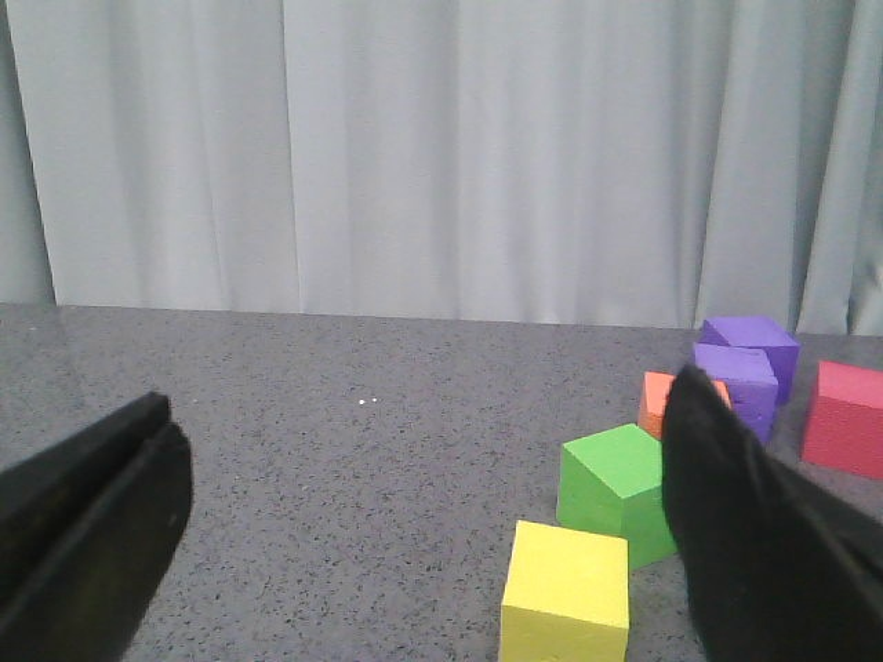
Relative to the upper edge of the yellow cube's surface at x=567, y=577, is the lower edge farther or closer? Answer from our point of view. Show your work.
Normal (right, down, forward): (0.02, -0.90, -0.44)
Result: Closer.

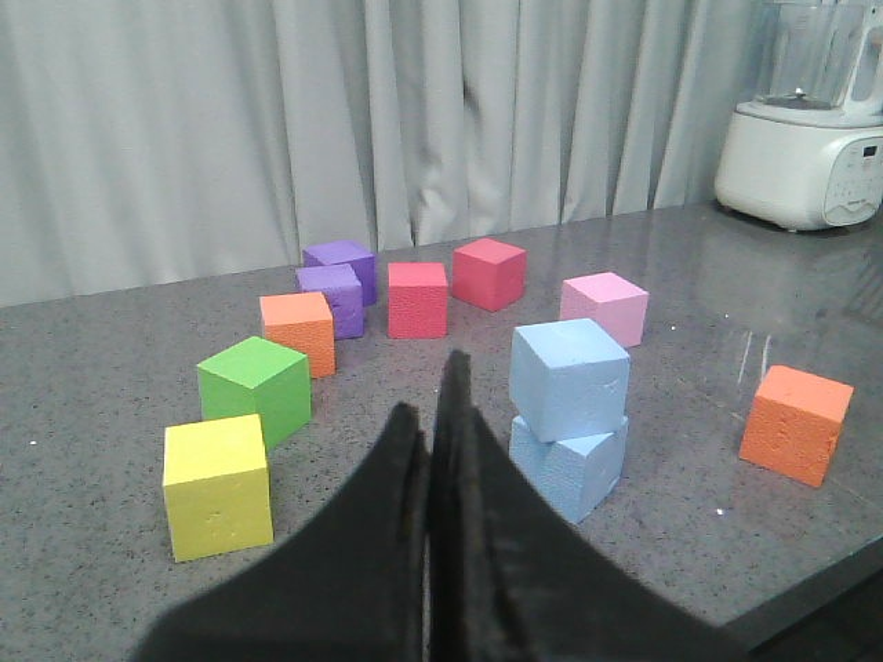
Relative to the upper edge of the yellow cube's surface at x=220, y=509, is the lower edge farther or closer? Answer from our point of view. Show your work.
Normal (right, down, forward): (0.31, 0.47, -0.83)
Result: Farther.

